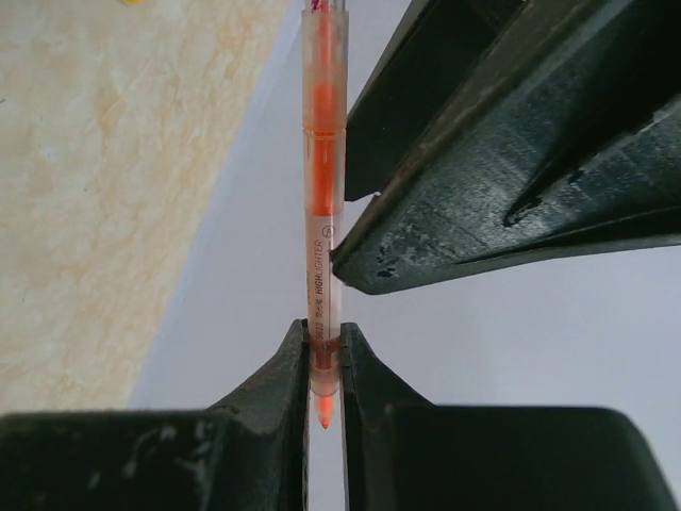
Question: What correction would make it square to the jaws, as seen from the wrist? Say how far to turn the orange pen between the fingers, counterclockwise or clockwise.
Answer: 0 deg

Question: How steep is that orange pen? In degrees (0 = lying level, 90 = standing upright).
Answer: 18 deg

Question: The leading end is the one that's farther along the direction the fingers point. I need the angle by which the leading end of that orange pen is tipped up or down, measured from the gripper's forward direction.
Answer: 73 deg up

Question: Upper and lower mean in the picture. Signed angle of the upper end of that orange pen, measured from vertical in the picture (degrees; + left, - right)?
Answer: 0

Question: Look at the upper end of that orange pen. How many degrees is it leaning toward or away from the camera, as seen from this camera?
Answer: 36 deg toward

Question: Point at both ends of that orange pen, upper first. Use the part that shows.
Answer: (323, 0) and (324, 428)

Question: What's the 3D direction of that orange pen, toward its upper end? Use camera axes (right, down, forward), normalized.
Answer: [0.02, -0.84, -0.54]

